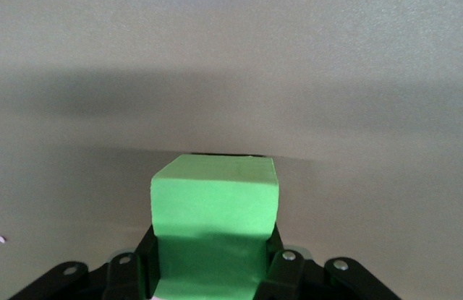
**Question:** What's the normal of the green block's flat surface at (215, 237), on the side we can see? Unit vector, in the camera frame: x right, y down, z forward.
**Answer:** (-0.08, 0.23, -0.97)

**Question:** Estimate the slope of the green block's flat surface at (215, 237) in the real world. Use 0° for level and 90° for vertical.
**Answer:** 6°.

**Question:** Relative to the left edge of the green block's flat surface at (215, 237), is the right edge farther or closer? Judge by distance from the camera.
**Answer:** Closer.

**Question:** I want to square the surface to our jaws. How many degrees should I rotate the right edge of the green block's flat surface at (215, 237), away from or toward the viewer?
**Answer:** Turn it 5° away from the viewer.

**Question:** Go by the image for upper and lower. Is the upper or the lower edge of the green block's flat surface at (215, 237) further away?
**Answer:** The lower edge.

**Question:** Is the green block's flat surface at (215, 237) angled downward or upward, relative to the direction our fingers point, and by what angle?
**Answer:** 2° downward.

